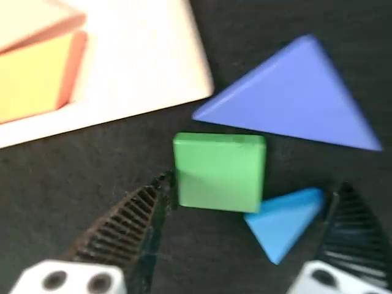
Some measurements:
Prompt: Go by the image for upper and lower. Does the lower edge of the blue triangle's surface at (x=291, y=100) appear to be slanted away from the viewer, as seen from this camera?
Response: Yes.

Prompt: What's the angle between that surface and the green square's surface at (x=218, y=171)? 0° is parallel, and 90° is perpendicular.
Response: 2°.

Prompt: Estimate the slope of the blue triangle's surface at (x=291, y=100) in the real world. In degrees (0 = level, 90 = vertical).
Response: 1°.

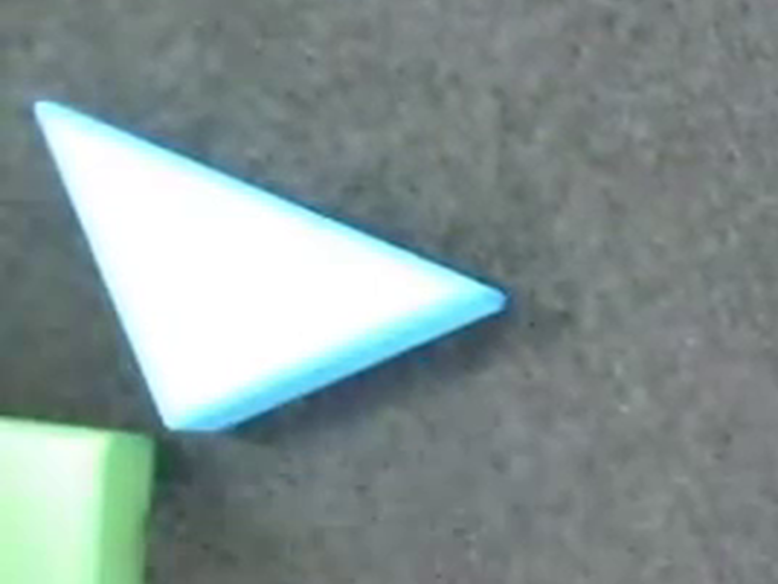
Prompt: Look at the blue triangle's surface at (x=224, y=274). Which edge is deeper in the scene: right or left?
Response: Left.

